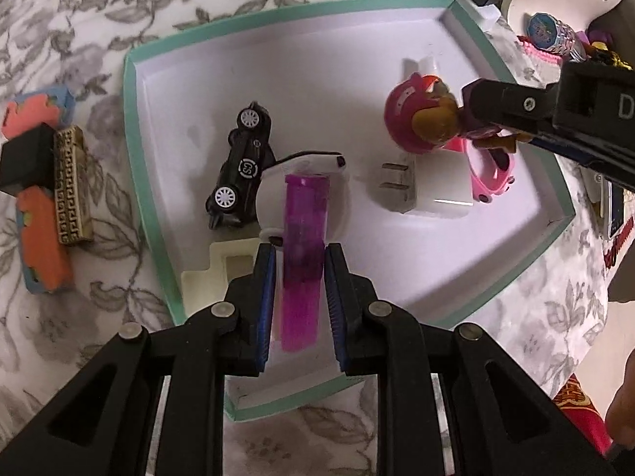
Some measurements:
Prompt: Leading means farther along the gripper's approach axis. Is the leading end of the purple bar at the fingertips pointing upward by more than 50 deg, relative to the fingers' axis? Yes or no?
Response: Yes

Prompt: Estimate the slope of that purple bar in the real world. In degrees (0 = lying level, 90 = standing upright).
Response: 5 deg

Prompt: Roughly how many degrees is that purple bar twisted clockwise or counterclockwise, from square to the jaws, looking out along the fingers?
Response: CW by 4 deg

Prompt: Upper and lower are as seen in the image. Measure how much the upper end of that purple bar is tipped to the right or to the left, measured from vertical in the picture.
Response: Right by 3 deg

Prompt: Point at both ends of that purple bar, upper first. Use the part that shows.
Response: (308, 175) and (298, 352)

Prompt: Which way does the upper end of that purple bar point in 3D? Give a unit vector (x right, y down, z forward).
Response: [0.05, -1.00, 0.03]

